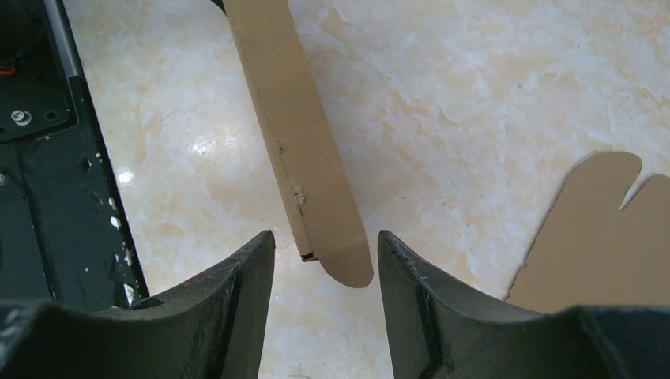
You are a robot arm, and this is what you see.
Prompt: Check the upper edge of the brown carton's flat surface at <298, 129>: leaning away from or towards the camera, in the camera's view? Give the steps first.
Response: Normal (right, down, forward): (0.14, -0.13, -0.98)
Result: Away

